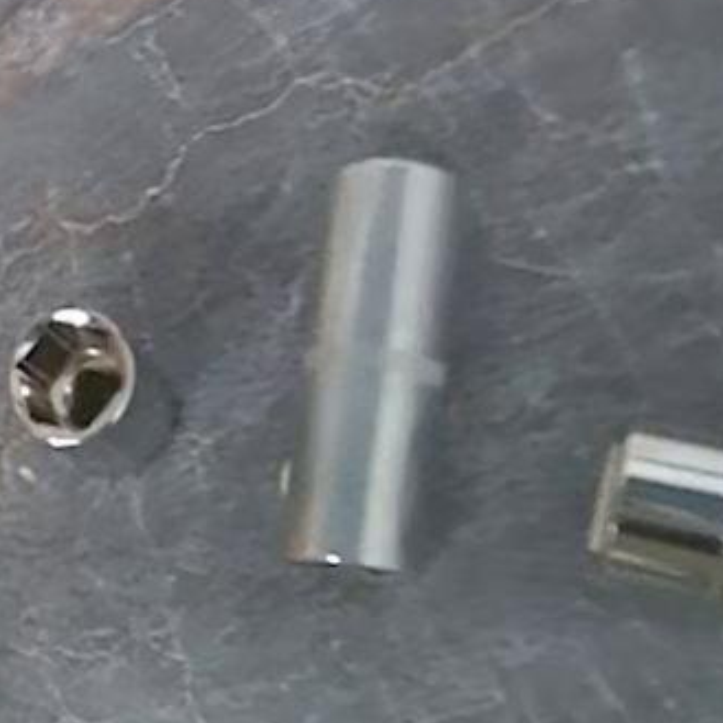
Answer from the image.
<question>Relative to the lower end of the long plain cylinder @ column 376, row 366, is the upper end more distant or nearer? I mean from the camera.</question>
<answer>more distant</answer>
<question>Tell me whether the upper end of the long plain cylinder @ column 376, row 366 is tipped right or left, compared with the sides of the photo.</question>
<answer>right</answer>
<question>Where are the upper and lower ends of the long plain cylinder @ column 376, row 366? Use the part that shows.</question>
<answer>column 405, row 159 and column 347, row 571</answer>
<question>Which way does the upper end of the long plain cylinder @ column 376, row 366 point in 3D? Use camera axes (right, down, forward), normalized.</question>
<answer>x=0.14, y=-0.98, z=0.16</answer>
